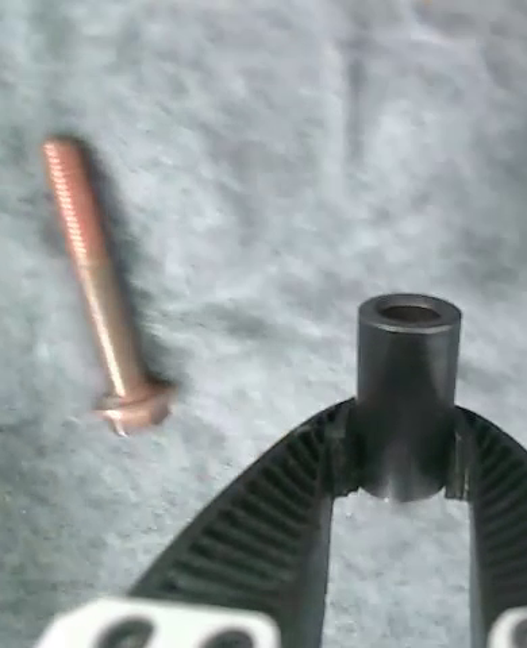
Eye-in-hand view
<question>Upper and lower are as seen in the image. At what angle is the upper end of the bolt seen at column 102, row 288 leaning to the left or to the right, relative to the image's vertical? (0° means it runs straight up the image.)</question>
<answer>Left by 16°.</answer>
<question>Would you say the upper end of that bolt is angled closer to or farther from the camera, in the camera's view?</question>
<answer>Closer.</answer>
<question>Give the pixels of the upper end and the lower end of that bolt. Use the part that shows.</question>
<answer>column 58, row 137 and column 144, row 428</answer>
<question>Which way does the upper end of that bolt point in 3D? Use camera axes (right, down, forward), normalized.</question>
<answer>[-0.17, -0.92, -0.34]</answer>
